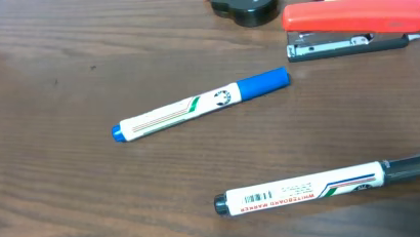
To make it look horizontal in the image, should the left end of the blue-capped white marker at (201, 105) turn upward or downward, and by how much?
Turn it 19 degrees upward.

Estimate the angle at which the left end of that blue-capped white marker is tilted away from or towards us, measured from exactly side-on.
1 degree away from us.

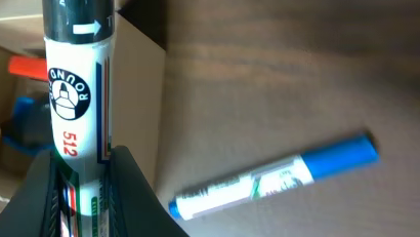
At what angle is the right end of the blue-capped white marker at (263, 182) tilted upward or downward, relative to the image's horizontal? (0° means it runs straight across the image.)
17 degrees upward.

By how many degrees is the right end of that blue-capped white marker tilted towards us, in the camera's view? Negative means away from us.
7

